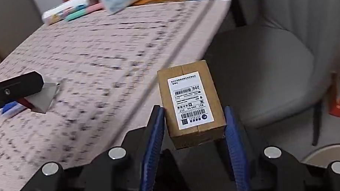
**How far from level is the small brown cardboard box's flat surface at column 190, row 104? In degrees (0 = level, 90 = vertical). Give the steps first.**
Normal (right, down, forward): x=-0.14, y=-0.51, z=-0.85
Up: x=-0.32, y=-0.66, z=-0.68
Result: 17°

